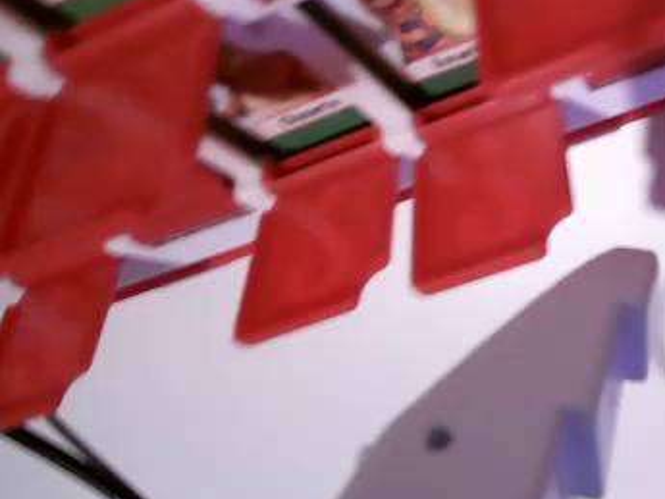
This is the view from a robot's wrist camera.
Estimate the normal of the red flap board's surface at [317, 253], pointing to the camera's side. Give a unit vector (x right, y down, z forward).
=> [-0.52, -0.49, -0.70]
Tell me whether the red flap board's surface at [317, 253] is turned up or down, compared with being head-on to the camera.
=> up
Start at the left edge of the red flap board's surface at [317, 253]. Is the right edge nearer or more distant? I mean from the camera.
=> nearer
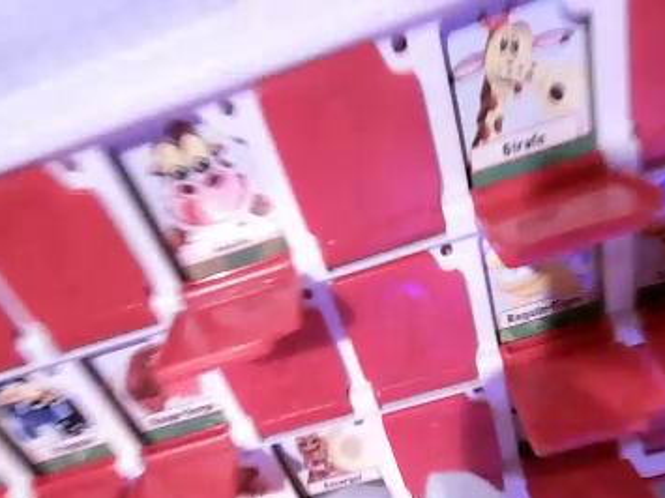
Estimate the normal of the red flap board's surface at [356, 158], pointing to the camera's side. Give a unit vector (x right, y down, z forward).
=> [0.06, 0.42, -0.91]
